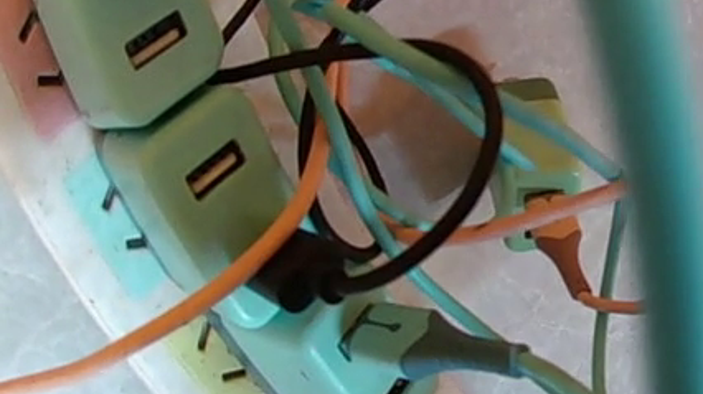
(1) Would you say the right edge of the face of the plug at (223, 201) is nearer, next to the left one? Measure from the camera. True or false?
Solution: False.
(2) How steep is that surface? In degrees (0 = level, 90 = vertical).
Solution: 8 deg.
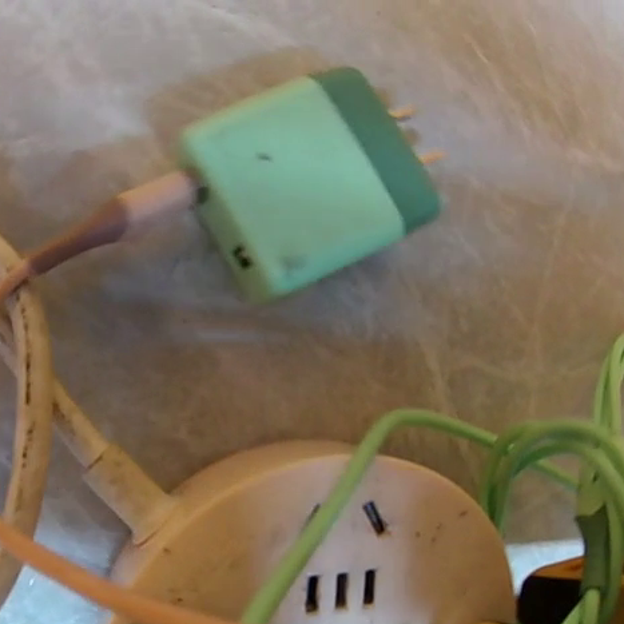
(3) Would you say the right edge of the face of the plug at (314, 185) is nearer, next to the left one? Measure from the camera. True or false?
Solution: False.
